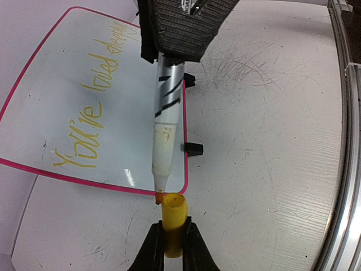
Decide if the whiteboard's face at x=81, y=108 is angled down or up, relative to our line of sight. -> Up
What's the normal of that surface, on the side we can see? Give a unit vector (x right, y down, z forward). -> (0.52, -0.40, -0.75)
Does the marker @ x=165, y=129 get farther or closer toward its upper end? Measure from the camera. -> Closer
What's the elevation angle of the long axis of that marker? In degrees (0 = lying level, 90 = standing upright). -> 37°
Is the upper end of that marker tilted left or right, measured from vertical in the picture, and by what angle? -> 6° right
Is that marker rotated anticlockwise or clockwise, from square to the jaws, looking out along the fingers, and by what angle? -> 7° clockwise
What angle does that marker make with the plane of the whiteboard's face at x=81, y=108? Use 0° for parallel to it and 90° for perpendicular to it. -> 41°
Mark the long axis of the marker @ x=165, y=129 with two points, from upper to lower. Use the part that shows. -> x=173, y=54 and x=158, y=204
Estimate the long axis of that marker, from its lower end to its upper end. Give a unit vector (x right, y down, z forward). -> (0.12, -0.95, -0.28)
